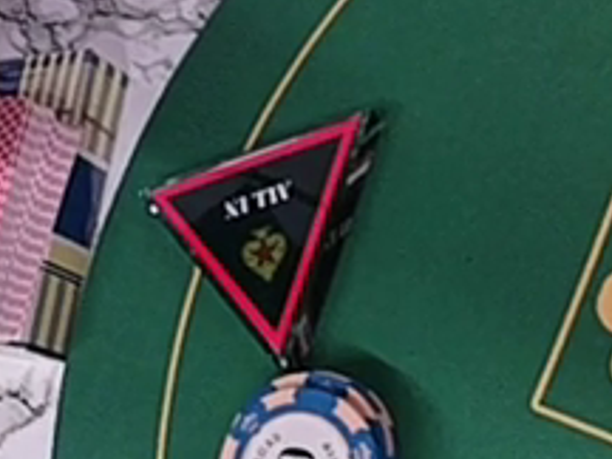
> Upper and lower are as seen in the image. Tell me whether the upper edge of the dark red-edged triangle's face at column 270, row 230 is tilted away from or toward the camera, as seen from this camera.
away from the camera
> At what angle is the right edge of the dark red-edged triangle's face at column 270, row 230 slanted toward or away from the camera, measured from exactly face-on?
27 deg toward the camera
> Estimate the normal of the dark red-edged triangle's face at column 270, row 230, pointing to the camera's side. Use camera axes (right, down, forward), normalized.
[-0.41, -0.31, -0.86]
